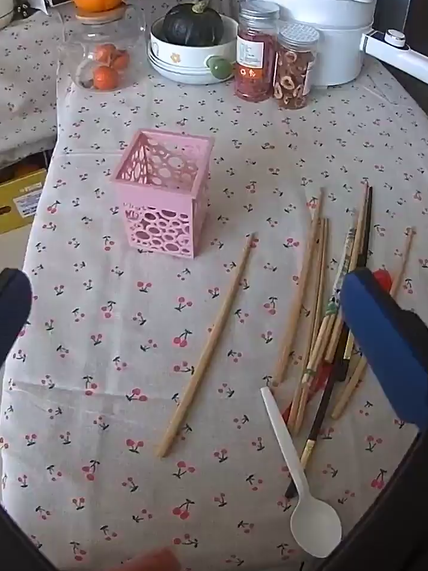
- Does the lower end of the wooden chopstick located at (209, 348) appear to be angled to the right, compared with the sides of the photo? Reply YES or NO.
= NO
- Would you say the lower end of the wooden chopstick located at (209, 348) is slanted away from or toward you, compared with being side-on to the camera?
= Toward.
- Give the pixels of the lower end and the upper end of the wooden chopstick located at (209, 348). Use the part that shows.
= (159, 457) and (253, 233)
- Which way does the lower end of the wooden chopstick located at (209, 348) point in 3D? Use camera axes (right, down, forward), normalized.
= x=-0.33, y=0.81, z=-0.48
